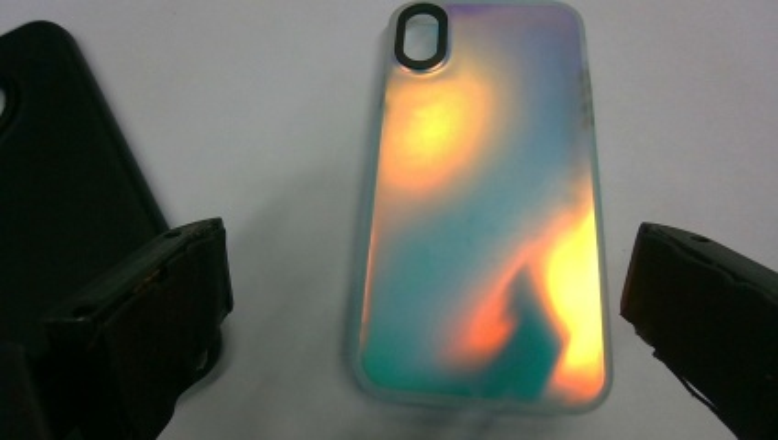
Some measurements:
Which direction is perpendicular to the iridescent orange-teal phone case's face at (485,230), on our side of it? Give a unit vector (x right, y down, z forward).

[-0.05, -0.33, -0.94]

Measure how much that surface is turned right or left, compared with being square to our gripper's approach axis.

Left by 4°

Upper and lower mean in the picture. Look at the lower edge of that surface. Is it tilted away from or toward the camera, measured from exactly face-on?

Toward

